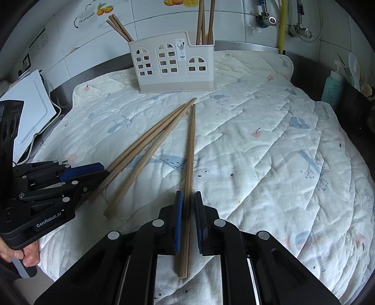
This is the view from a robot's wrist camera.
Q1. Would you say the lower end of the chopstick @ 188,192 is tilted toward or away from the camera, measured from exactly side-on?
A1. toward the camera

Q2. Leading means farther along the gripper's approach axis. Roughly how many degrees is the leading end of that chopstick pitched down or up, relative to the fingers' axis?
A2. 34° up

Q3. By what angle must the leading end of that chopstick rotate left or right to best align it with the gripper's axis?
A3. turn it 4° left

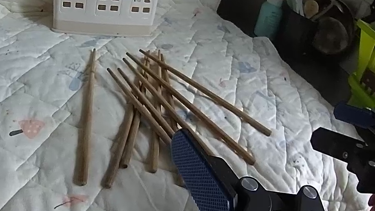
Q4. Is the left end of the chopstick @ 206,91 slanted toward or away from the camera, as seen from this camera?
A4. away from the camera

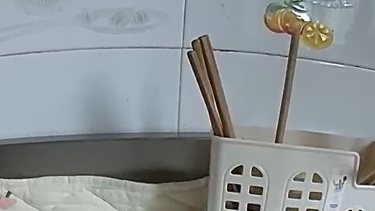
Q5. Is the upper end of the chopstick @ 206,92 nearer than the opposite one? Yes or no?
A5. yes

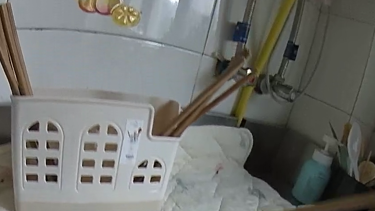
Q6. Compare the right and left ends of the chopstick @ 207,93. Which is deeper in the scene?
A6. the left end

